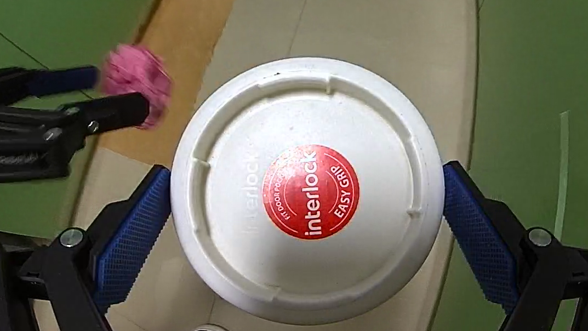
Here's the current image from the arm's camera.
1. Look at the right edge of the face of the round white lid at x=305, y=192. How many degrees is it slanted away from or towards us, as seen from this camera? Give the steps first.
Normal (right, down, forward): (-0.12, -0.12, -0.98)
Result: Towards by 5°.
